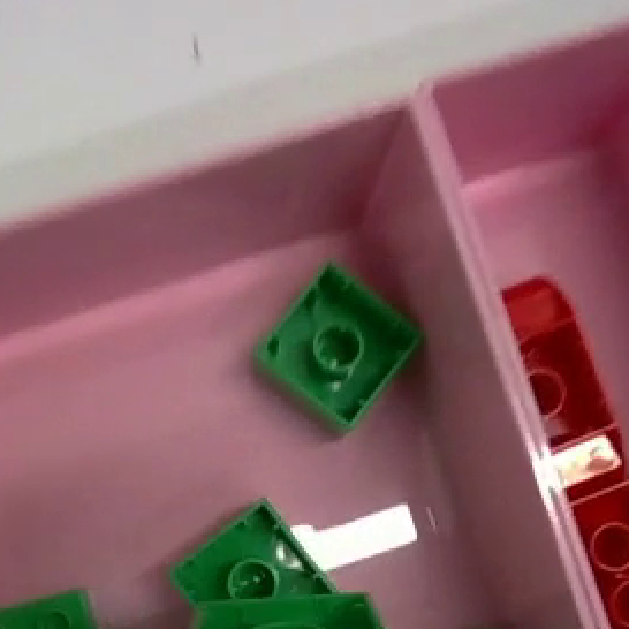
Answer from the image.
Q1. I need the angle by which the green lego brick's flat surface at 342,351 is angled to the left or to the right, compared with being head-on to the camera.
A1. 2° right

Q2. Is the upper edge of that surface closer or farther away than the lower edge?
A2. Farther away

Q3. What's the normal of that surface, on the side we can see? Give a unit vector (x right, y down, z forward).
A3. x=0.00, y=-0.22, z=-0.98

